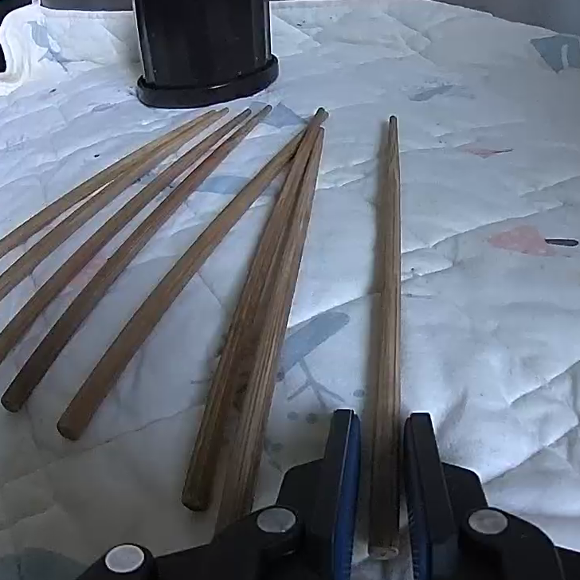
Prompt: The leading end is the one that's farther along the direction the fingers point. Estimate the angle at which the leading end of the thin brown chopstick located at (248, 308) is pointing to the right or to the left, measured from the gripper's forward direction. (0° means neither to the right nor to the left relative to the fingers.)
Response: To the right by 3 deg.

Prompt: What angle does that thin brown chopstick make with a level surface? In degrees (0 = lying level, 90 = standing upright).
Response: 0 deg.

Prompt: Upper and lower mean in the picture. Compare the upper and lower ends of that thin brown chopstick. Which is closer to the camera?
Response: The lower end.

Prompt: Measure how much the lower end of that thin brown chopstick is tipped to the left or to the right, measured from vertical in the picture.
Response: To the left by 18 deg.

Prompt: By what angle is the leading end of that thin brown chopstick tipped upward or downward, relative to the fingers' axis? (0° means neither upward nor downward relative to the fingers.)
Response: Upward by 28 deg.

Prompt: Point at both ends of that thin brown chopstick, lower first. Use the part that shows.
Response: (189, 509) and (321, 110)

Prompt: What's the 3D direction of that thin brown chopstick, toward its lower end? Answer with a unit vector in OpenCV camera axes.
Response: [-0.18, 0.67, -0.72]

